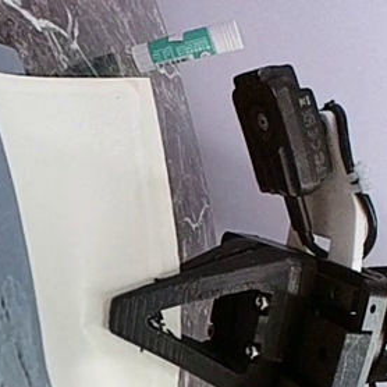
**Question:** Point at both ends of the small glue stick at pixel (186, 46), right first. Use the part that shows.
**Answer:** (239, 34) and (134, 60)

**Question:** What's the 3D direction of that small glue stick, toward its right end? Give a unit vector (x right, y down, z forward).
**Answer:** [0.97, -0.16, -0.20]

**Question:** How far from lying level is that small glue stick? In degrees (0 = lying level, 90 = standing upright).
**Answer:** 88°

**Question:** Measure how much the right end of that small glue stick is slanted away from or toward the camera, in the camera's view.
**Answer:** toward by 8°

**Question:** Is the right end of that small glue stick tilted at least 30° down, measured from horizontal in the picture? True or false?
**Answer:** false

